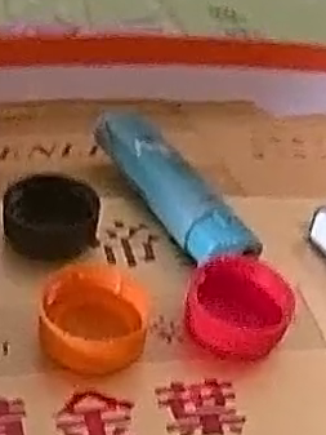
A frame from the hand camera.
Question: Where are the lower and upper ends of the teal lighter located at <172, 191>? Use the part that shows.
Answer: <240, 268> and <102, 114>

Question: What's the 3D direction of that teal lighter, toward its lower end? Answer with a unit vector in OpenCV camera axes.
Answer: (0.48, 0.57, -0.67)

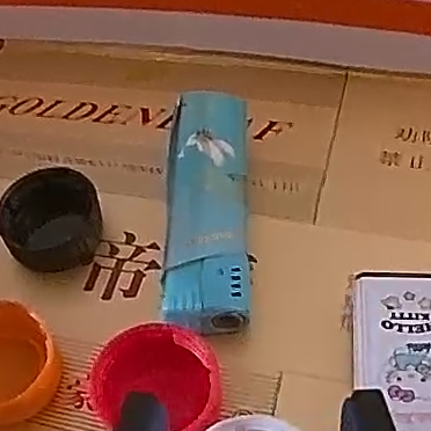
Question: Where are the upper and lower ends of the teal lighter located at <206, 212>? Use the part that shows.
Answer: <213, 92> and <201, 332>

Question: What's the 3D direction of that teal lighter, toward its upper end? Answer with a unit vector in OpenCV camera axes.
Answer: (0.03, -0.76, 0.65)

